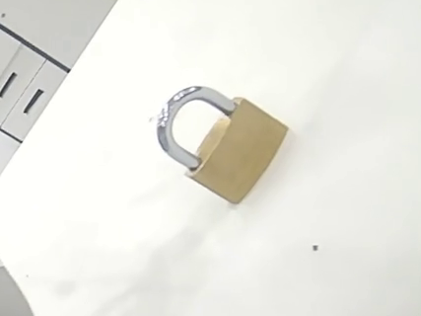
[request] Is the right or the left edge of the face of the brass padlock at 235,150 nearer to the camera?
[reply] left
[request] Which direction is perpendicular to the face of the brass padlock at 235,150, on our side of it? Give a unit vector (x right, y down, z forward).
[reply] [0.50, 0.14, -0.86]
